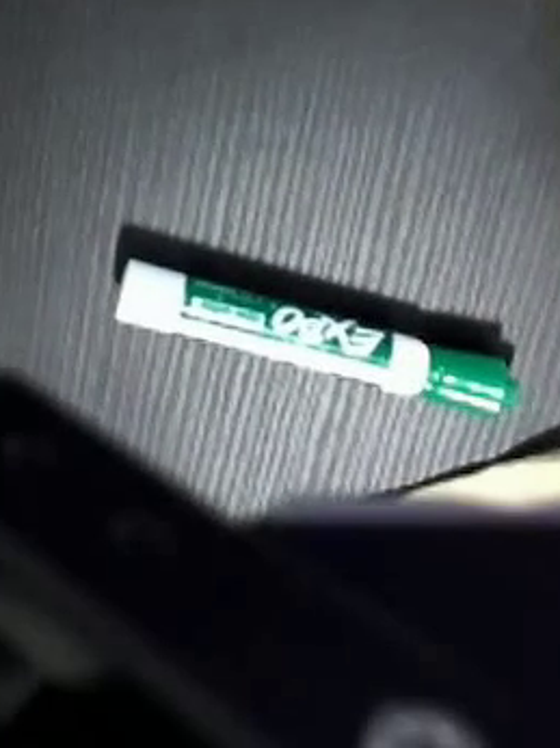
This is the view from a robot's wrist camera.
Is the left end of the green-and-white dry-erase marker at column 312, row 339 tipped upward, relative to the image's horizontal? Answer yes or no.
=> Yes
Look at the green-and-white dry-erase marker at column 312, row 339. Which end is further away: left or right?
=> Right
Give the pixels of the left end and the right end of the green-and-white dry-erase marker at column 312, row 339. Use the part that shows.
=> column 118, row 284 and column 518, row 397
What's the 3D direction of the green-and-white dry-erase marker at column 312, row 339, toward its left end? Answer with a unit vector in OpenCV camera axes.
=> (-0.95, -0.25, -0.20)
